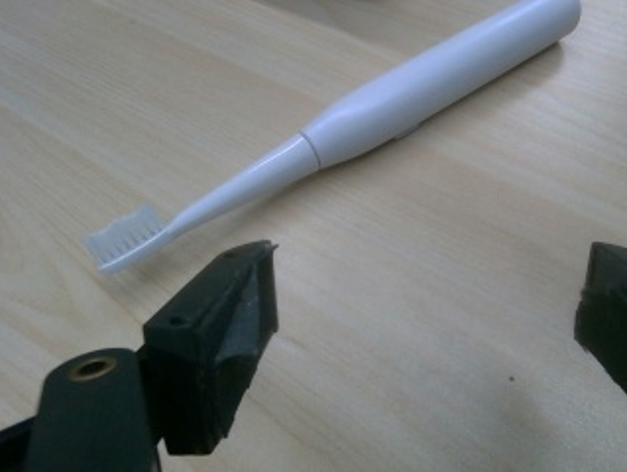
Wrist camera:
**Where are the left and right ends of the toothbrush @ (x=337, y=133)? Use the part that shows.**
(x=99, y=264) and (x=579, y=2)

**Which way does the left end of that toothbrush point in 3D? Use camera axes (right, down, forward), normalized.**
x=-0.85, y=0.52, z=-0.10

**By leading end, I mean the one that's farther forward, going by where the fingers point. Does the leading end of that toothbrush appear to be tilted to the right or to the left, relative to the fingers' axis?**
to the right

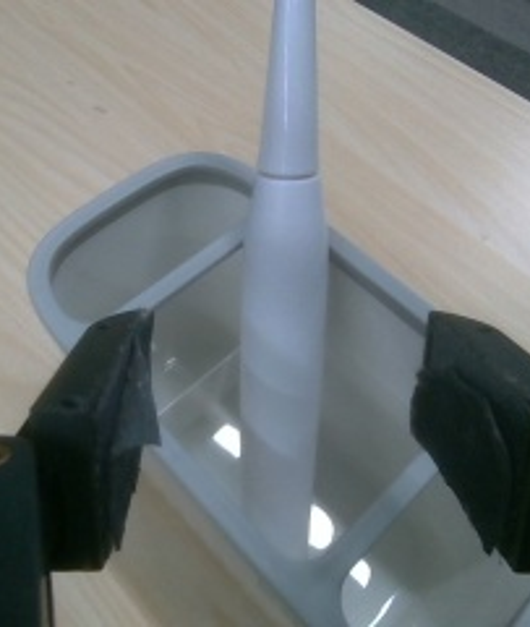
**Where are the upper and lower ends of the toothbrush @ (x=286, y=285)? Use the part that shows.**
(x=292, y=0) and (x=278, y=556)

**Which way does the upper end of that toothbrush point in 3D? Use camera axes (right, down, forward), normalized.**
x=0.01, y=-0.94, z=-0.33

